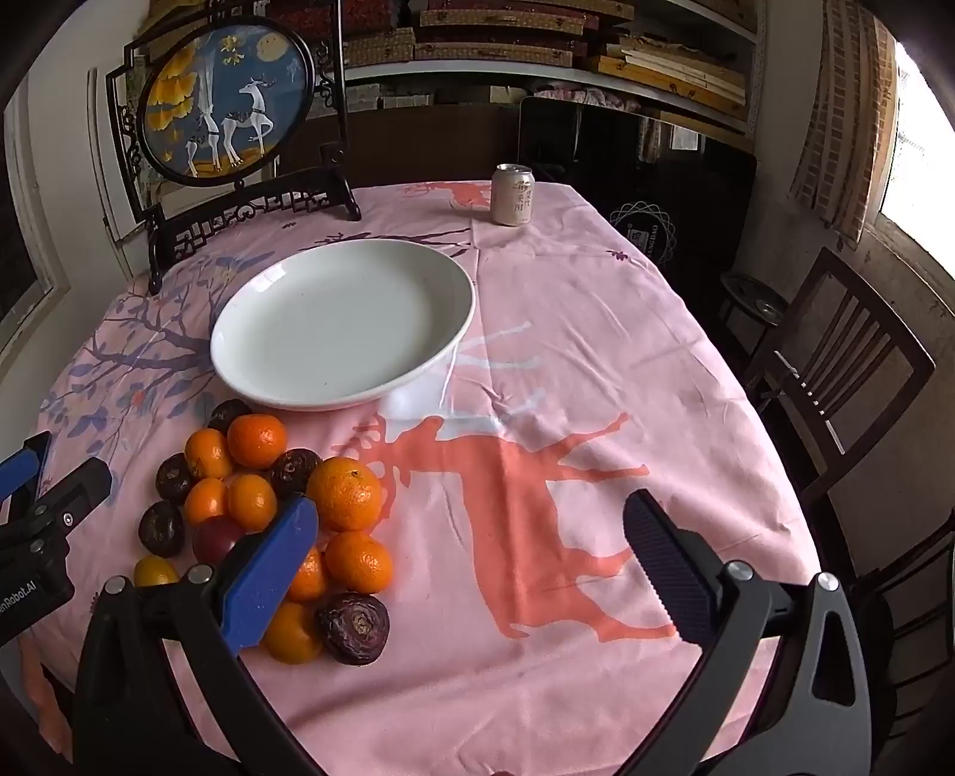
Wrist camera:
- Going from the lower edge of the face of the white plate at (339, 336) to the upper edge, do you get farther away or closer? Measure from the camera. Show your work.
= Normal (right, down, forward): [0.05, -0.67, -0.74]
Result: farther away
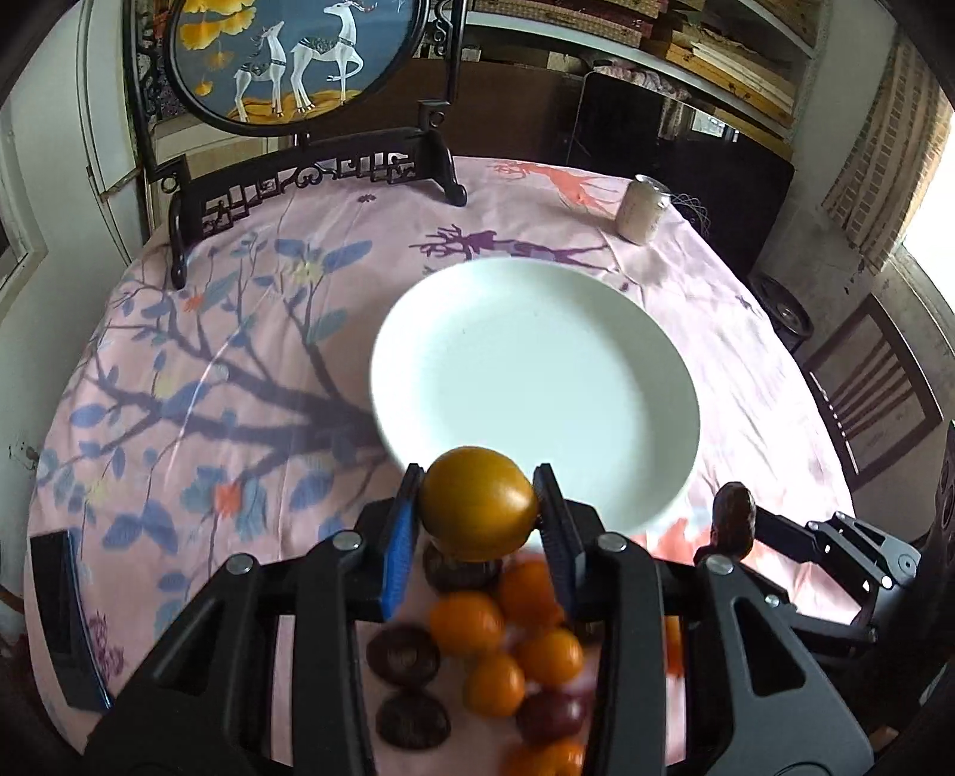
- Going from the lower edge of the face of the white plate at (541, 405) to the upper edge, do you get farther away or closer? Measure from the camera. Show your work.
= Normal (right, down, forward): [0.14, -0.55, -0.83]
Result: farther away
